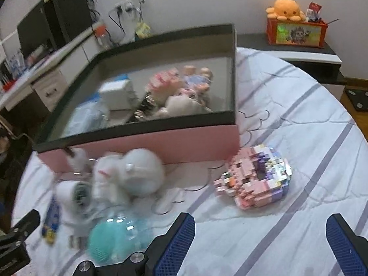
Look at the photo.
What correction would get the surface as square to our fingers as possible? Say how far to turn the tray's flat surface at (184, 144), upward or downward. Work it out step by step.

Normal (right, down, forward): (-0.12, 0.72, -0.68)
Fingers: (0.35, -0.13, 0.93)
Result: turn it 39° up

